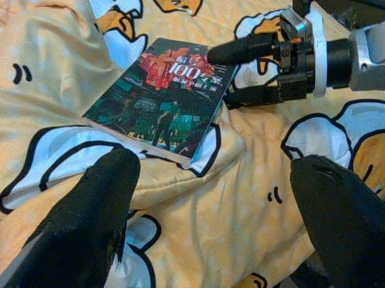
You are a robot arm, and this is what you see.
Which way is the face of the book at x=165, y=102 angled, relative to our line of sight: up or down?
up
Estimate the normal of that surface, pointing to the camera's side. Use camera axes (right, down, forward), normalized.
x=0.03, y=-0.59, z=-0.81
